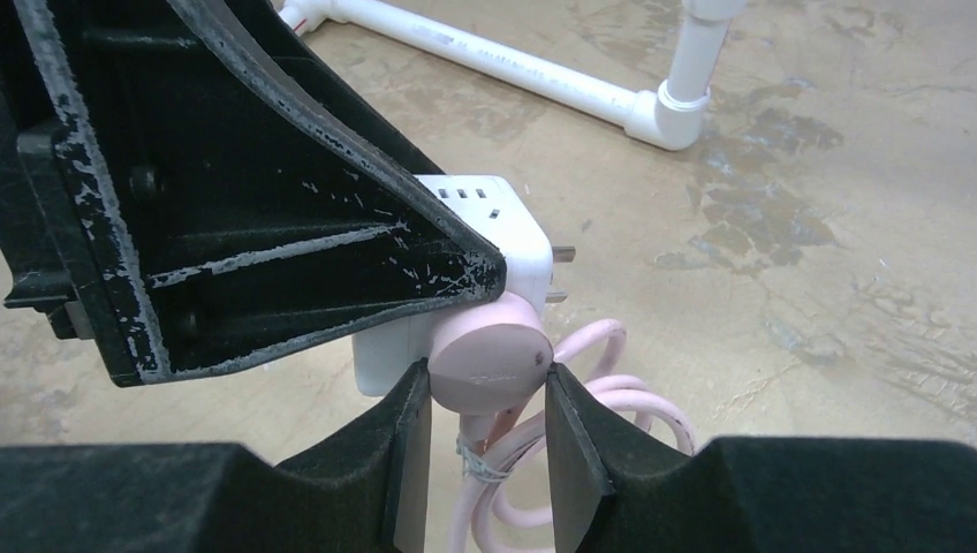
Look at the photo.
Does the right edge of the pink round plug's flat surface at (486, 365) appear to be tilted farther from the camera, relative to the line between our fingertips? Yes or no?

Yes.

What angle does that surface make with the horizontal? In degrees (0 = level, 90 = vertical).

57°.

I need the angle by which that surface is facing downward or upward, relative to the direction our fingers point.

19° upward.

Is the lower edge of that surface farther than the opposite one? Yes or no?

Yes.

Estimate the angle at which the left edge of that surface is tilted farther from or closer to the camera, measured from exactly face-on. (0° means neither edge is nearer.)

11° closer to the camera.

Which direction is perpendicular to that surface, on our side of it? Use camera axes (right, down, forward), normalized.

(0.16, 0.45, -0.88)

